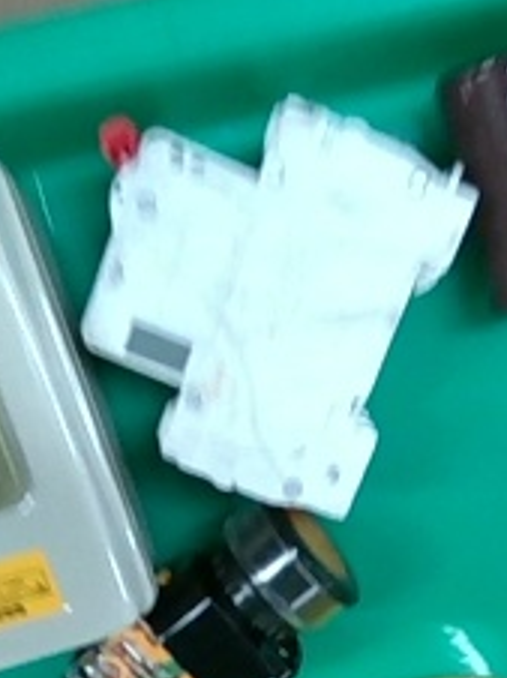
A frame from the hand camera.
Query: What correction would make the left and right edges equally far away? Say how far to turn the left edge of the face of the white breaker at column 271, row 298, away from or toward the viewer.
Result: Turn it away from the viewer by 1°
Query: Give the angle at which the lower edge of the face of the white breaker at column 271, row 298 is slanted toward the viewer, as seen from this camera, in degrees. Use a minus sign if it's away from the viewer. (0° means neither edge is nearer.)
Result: -2
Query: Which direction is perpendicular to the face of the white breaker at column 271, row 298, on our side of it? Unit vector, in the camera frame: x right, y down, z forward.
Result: x=0.01, y=0.06, z=-1.00
